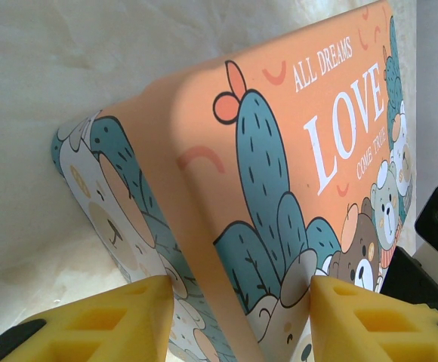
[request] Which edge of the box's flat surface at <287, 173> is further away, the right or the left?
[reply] the right edge
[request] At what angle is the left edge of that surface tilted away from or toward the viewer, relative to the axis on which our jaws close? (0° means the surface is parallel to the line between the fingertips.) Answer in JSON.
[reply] {"direction": "toward", "degrees": 48}
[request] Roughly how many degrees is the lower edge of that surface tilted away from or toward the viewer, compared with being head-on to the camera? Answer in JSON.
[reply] {"direction": "none", "degrees": 0}
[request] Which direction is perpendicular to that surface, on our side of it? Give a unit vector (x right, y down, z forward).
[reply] (0.70, 0.01, -0.71)
